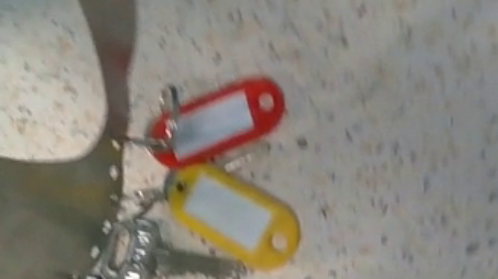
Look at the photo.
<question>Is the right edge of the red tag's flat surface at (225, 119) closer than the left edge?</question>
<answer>yes</answer>
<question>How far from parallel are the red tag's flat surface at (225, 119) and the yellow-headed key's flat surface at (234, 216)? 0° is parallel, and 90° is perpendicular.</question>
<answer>2 deg</answer>
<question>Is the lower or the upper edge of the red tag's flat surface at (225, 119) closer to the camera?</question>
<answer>lower</answer>
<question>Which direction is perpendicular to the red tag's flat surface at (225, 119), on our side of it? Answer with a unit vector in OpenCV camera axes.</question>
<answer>[-0.33, -0.27, -0.90]</answer>
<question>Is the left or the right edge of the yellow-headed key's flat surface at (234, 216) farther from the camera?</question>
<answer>left</answer>
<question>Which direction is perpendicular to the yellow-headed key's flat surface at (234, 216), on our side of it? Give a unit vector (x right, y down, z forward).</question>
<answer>[-0.34, -0.24, -0.91]</answer>
